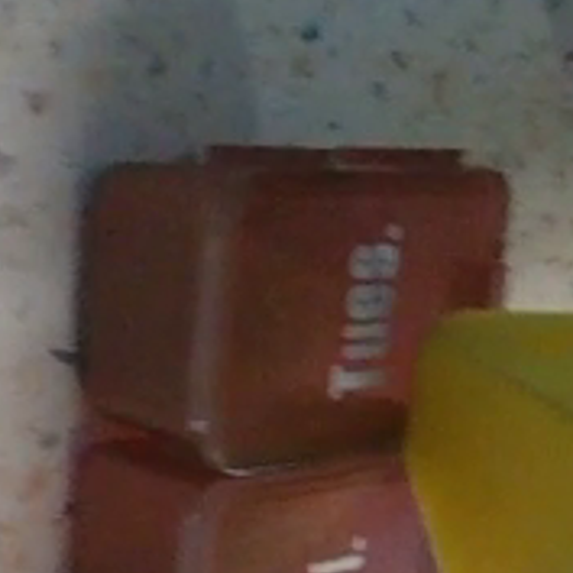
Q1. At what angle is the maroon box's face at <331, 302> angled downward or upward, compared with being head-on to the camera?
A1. Downward by 10°.

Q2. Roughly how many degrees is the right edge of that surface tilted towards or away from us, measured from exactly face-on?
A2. Away from us by 43°.

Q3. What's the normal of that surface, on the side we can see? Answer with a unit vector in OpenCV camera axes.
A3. x=0.65, y=0.11, z=-0.75

